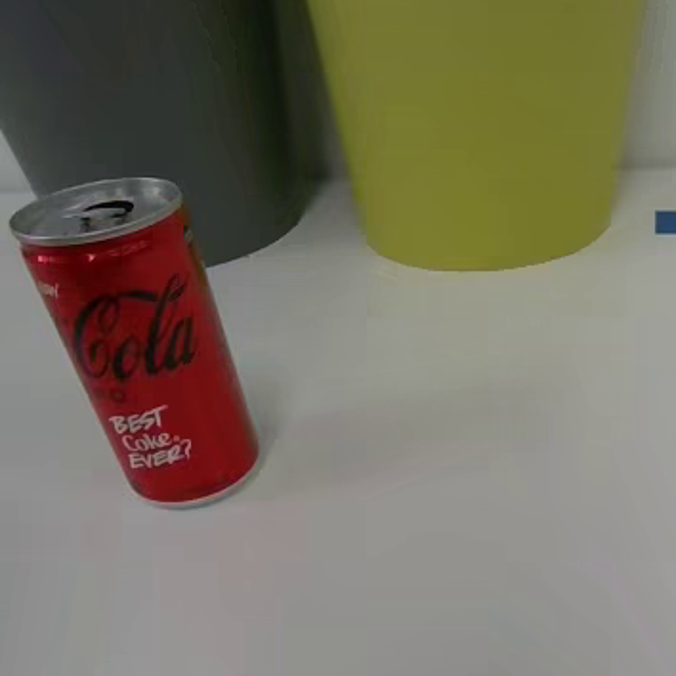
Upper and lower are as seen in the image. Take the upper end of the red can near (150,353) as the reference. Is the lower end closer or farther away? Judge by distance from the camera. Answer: farther away
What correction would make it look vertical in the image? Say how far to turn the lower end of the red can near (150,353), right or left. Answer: turn it left by 21°
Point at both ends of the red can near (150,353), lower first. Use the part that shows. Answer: (207,499) and (85,185)
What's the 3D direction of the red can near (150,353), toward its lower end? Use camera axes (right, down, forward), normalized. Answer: [0.16, 0.87, 0.46]
